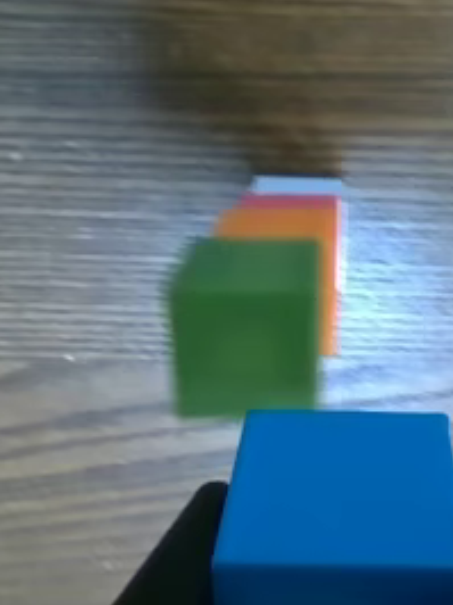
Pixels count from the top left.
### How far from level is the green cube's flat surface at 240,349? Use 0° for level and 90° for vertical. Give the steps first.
Normal (right, down, forward): x=-0.16, y=0.39, z=-0.91
Up: x=-0.13, y=0.35, z=-0.93
Result: 3 degrees

